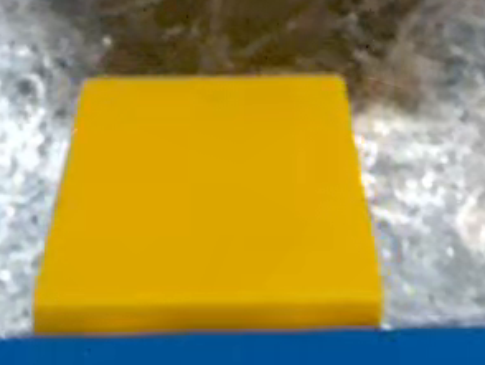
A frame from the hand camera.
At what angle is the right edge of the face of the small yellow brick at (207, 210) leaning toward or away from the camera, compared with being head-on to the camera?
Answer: 2 degrees toward
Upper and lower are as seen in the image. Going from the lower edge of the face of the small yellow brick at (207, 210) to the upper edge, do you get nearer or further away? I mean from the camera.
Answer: Further away
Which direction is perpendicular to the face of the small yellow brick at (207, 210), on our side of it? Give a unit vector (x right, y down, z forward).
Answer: (-0.01, -0.80, -0.60)
